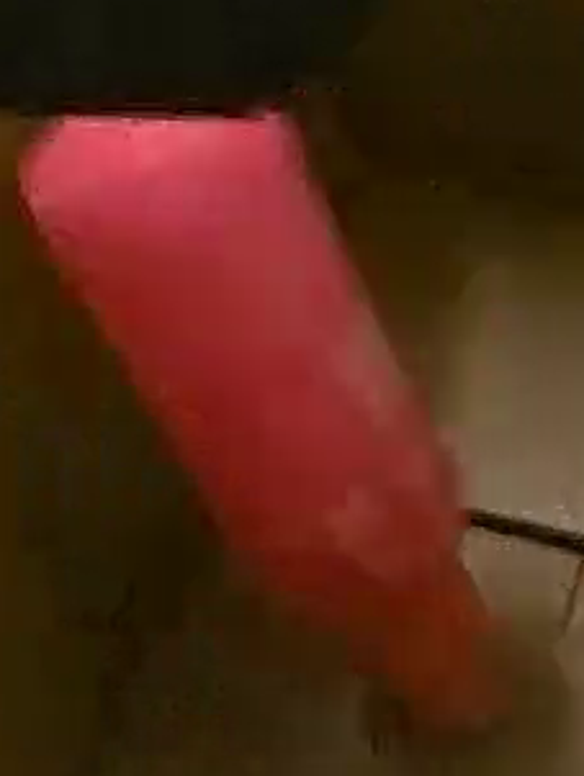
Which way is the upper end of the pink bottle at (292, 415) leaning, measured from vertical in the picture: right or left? Left
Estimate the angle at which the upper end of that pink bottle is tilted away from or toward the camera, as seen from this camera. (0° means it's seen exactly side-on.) 39 degrees toward the camera
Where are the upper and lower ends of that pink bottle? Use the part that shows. (122, 90) and (473, 731)
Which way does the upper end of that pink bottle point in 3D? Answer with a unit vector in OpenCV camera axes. x=-0.38, y=-0.72, z=-0.58
